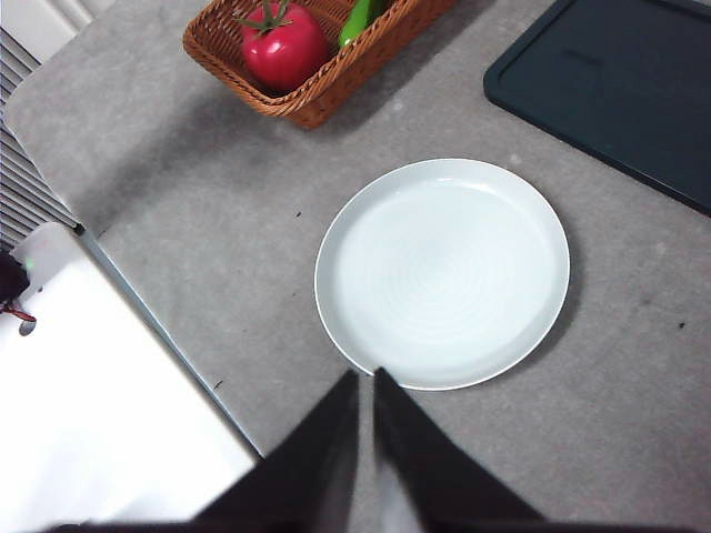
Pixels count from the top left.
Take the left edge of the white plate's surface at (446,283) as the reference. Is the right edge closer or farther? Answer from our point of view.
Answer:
closer
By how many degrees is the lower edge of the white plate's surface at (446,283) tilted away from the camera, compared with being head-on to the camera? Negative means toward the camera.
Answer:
-22
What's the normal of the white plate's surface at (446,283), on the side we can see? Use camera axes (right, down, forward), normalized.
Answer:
x=-0.31, y=-0.41, z=-0.86
